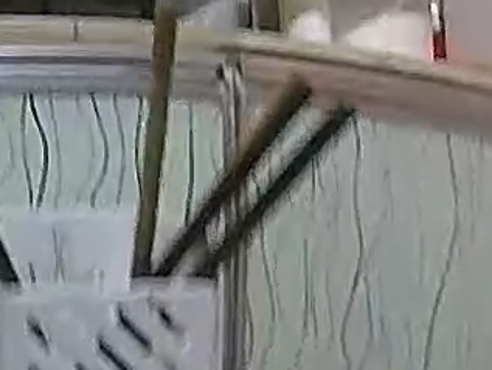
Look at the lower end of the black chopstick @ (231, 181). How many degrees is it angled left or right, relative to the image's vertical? 36° left
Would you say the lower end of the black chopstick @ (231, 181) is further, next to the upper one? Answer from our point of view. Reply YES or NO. YES
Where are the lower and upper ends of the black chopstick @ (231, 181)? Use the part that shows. (158, 281) and (303, 82)
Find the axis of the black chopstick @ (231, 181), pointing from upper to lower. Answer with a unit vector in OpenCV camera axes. (-0.58, 0.79, 0.18)
